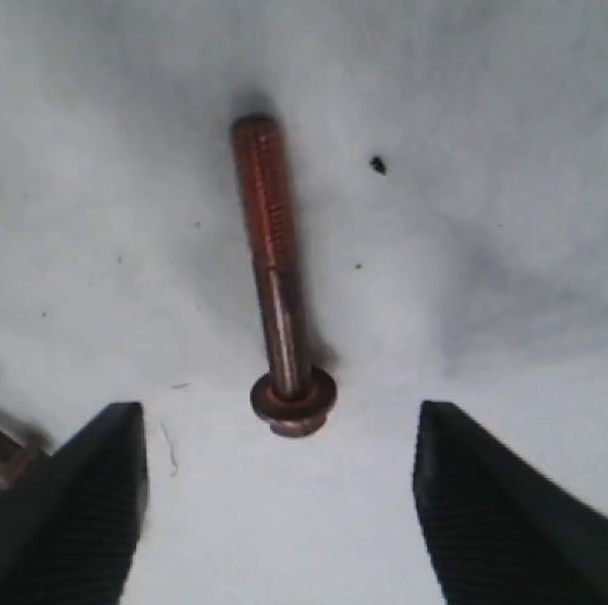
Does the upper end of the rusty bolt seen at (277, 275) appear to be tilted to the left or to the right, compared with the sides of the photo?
Left
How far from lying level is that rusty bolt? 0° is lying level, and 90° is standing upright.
4 degrees
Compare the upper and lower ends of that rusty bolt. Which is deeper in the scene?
Lower
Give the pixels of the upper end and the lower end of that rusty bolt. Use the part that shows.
(253, 114) and (301, 437)
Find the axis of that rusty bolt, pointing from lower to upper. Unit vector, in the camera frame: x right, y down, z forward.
(-0.10, -0.82, -0.56)
